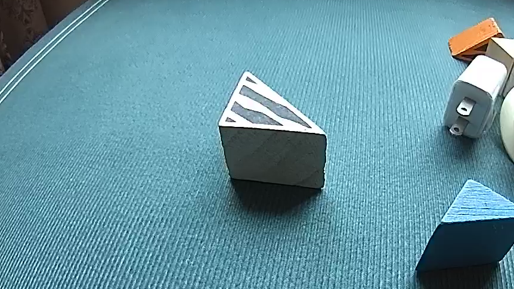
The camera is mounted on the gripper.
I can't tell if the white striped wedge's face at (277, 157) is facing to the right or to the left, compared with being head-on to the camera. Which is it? Left.
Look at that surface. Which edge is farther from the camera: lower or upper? Lower.
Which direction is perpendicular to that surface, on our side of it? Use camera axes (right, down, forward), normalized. (-0.24, 0.64, -0.73)
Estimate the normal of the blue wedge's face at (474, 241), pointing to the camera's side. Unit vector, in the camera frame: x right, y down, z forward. (-0.02, 0.64, -0.77)
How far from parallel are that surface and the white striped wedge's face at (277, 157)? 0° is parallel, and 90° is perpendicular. 13°.
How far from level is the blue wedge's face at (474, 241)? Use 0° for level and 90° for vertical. 88°.
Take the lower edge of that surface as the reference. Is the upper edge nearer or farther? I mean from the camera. Nearer.
